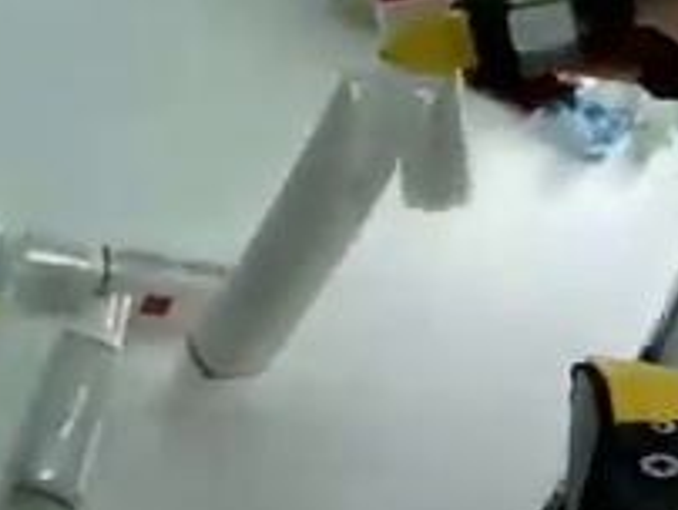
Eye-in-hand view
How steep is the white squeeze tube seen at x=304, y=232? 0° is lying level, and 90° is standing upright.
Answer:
89°
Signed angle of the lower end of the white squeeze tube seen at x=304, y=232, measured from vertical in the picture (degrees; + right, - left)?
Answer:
-31
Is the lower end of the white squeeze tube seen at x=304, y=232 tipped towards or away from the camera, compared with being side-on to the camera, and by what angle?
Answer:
32° away
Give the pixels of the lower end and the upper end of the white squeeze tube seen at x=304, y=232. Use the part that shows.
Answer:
x=212, y=377 and x=391, y=83
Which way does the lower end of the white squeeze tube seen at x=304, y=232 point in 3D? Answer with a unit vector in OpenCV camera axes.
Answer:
(-0.47, 0.73, 0.50)
